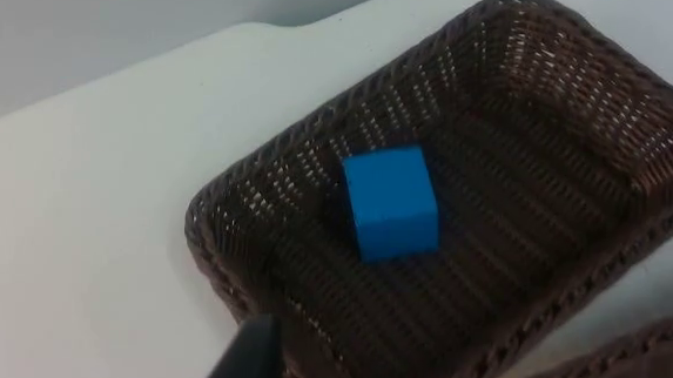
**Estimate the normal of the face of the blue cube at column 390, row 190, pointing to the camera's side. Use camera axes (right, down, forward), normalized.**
x=-0.11, y=-0.50, z=-0.86

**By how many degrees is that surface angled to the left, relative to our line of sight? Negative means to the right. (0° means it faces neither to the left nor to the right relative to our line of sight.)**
3

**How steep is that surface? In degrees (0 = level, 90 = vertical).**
3 degrees

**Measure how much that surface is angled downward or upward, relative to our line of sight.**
upward by 30 degrees

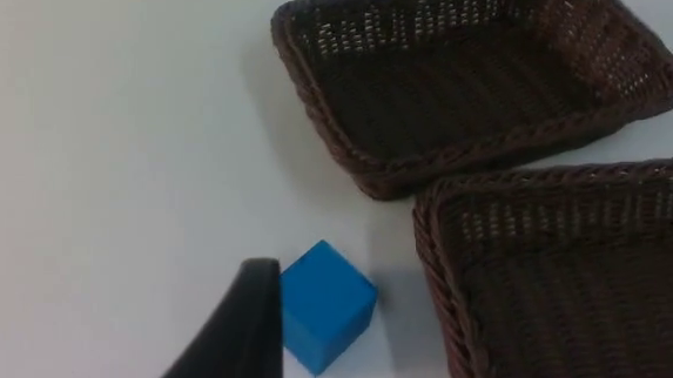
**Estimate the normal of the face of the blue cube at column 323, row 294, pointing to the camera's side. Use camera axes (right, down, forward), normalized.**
x=0.08, y=-0.59, z=-0.80

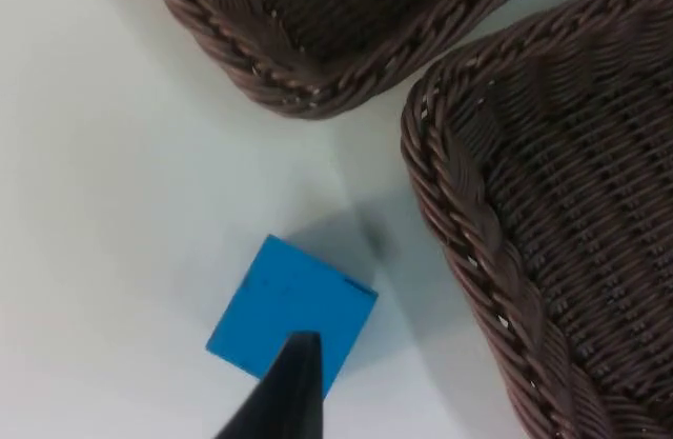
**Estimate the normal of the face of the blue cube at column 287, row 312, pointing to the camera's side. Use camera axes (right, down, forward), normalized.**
x=0.01, y=-0.11, z=-0.99

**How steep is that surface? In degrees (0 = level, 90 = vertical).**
0 degrees

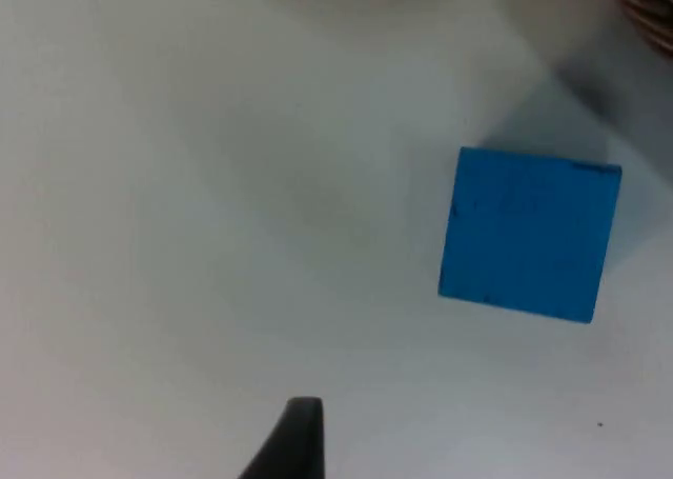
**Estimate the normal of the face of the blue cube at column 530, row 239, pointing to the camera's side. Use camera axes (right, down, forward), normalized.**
x=-0.32, y=0.10, z=-0.94

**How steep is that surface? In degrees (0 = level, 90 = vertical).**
1 degree

